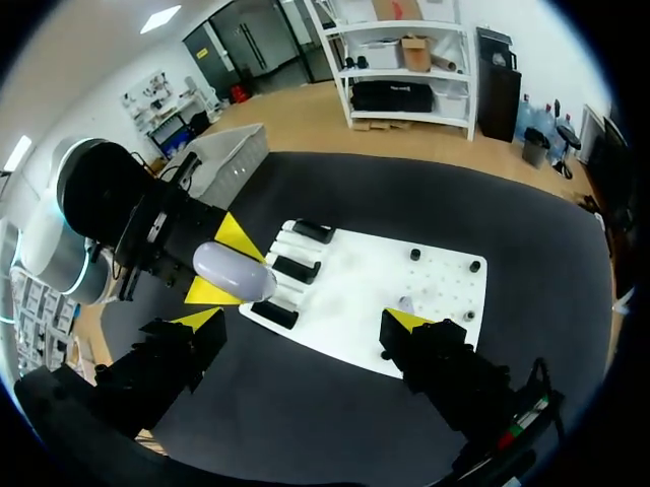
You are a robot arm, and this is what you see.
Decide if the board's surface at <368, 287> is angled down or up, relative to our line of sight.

up

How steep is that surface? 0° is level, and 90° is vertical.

0 degrees

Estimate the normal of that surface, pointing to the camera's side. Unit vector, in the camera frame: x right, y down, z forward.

[-0.25, -0.52, -0.82]

